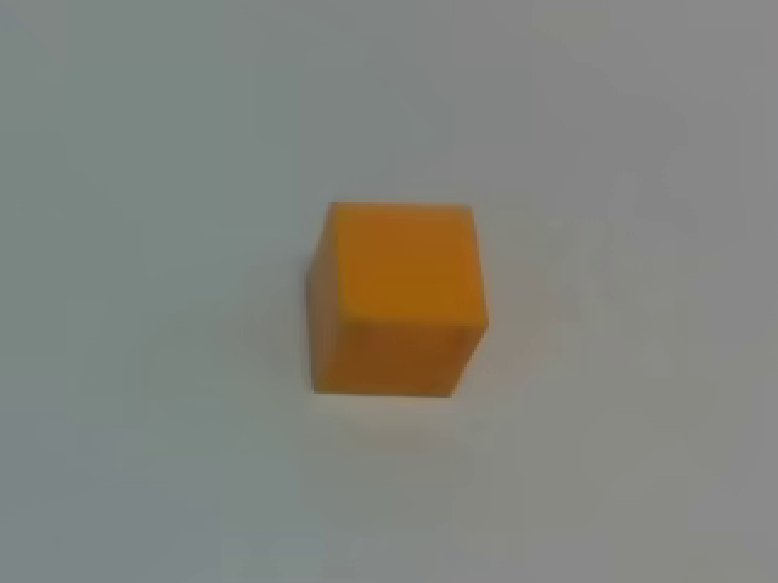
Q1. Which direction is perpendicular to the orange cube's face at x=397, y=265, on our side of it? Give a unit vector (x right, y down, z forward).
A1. [0.19, -0.56, -0.81]

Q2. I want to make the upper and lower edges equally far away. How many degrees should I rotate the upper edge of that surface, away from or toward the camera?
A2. Turn it 36 deg toward the camera

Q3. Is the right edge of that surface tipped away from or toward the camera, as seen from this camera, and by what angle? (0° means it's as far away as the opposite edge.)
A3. 13 deg away

